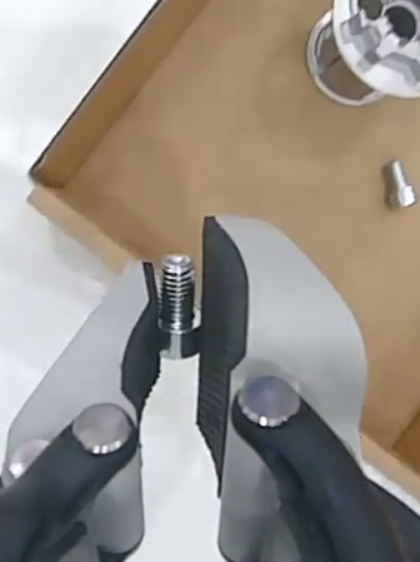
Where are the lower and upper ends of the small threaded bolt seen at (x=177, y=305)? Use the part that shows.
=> (x=179, y=358) and (x=175, y=254)
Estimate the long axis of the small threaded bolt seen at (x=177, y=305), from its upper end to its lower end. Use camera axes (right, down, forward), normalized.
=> [0.05, 0.99, -0.11]
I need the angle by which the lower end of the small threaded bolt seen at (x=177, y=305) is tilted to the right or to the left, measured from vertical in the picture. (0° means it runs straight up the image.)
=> 2° right
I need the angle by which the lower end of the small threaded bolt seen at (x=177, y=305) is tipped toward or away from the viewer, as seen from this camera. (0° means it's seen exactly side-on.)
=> 4° toward
